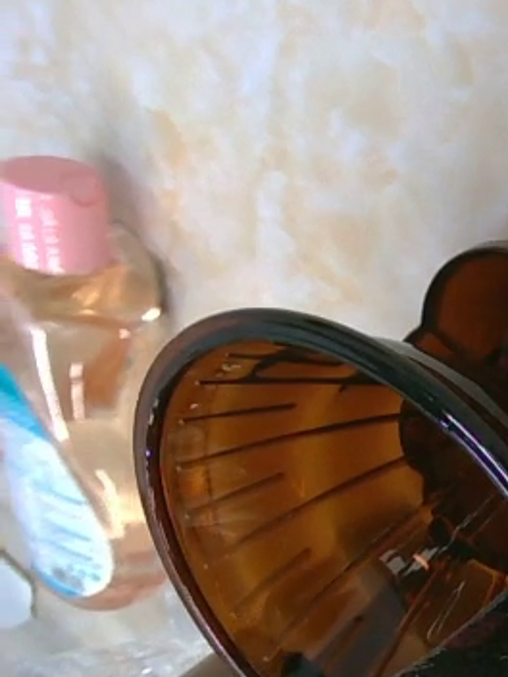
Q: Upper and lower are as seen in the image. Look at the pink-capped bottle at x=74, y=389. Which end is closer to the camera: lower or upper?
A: Upper.
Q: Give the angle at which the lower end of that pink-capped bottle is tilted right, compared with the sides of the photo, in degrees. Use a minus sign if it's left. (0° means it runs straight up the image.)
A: 2
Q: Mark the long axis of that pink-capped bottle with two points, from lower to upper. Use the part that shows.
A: x=84, y=612 and x=64, y=158
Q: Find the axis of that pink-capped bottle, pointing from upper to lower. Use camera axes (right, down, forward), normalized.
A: [-0.09, 0.91, 0.40]
